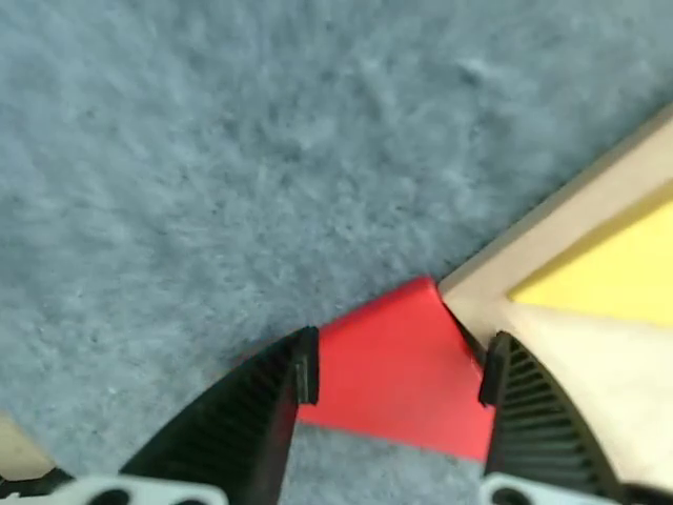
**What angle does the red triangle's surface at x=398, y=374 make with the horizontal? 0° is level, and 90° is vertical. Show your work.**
Normal (right, down, forward): [-0.08, 0.35, -0.93]
Up: [-0.05, 0.33, -0.94]
Result: 3 deg

